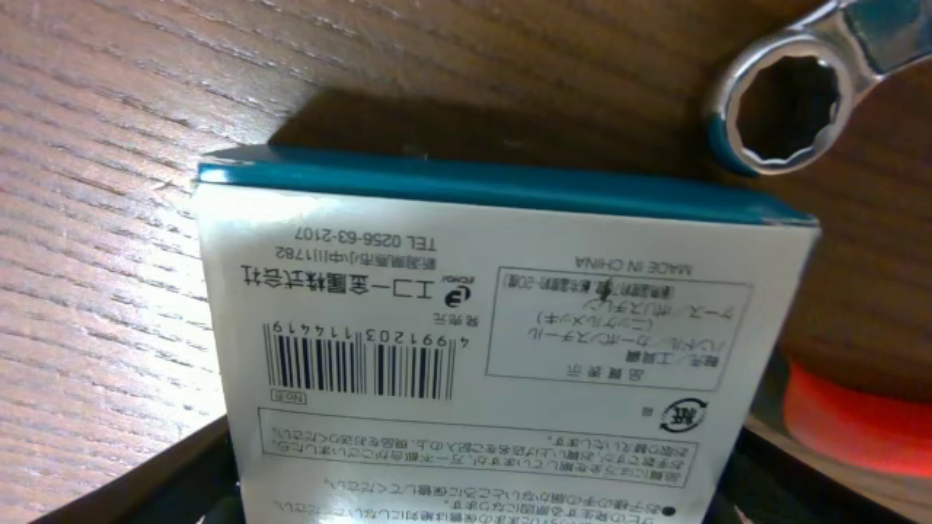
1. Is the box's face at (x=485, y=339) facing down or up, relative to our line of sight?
down
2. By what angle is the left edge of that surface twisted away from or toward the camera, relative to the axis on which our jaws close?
1 degree away
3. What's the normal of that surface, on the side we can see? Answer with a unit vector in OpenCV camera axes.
x=-0.03, y=0.38, z=-0.92
